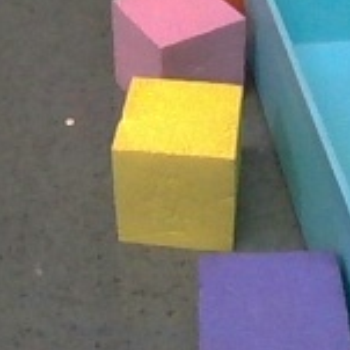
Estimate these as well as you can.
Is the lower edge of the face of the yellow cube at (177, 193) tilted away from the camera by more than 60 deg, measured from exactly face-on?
no
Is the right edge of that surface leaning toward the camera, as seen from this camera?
yes
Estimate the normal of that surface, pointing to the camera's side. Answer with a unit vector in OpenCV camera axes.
[-0.14, 0.68, -0.72]
